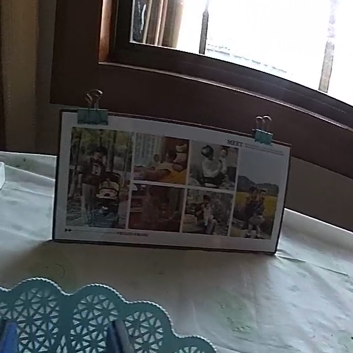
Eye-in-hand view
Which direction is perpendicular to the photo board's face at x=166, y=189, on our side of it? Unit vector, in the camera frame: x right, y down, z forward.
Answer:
[0.34, 0.08, -0.94]
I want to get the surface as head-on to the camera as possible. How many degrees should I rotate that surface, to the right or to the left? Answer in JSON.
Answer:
{"turn": "left", "degrees": 18}
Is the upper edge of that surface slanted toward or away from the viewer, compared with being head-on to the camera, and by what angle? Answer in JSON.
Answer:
{"direction": "toward", "degrees": 7}
